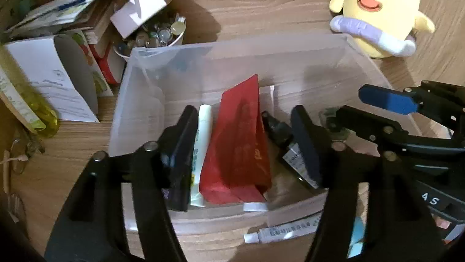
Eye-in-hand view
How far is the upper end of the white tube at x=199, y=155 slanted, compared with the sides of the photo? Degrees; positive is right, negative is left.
10
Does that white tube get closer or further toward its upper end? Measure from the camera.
further
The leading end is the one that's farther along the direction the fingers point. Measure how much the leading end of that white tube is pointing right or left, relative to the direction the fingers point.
4° right
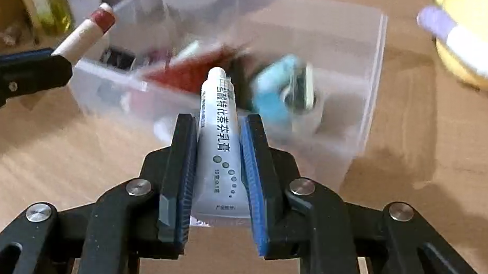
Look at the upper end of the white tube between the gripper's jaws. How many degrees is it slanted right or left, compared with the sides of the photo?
1° left
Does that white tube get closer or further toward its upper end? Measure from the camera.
further
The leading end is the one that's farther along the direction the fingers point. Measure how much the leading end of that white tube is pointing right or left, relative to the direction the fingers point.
0°
